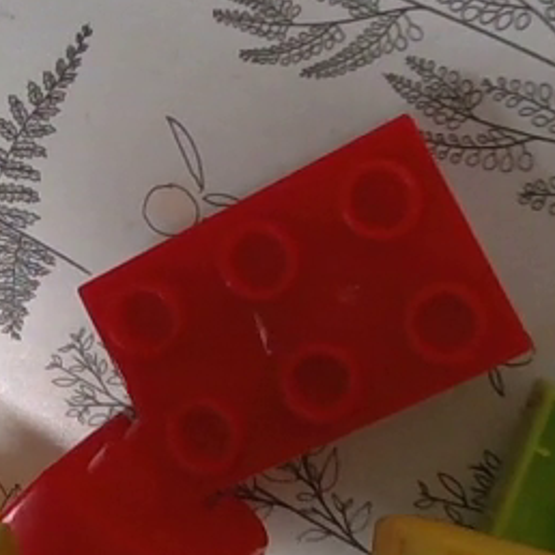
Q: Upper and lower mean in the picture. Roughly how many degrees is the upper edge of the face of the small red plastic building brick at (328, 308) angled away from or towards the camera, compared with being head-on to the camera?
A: Towards the camera by 6°.
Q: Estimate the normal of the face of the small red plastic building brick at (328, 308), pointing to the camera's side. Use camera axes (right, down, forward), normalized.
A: x=-0.08, y=0.07, z=-0.99
